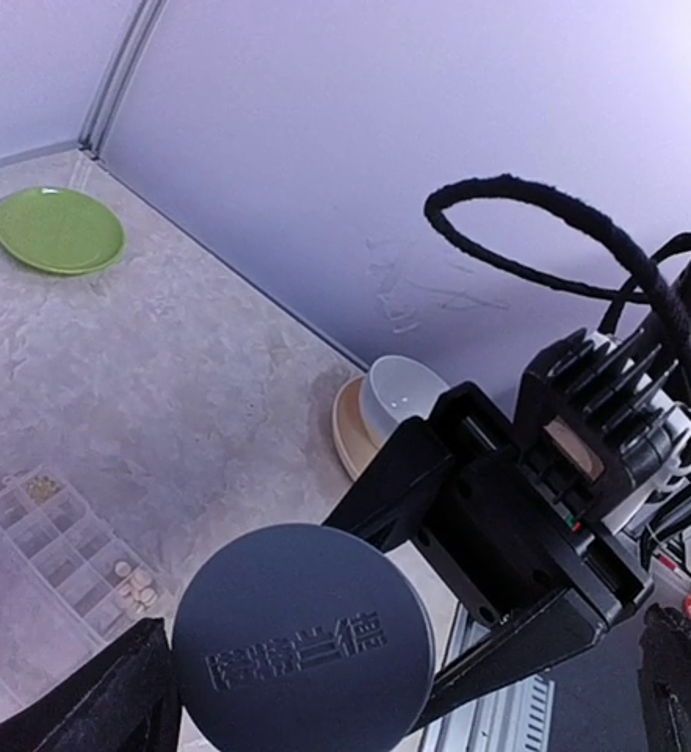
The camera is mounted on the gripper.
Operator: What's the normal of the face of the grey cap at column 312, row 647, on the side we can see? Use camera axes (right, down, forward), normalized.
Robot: [-0.09, -0.48, -0.87]
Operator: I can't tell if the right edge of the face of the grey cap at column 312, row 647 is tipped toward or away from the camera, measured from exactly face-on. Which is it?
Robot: toward
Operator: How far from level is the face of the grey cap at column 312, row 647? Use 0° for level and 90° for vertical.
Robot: 39 degrees
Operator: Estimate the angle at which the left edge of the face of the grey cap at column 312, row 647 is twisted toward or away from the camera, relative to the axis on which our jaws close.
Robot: toward by 1 degree
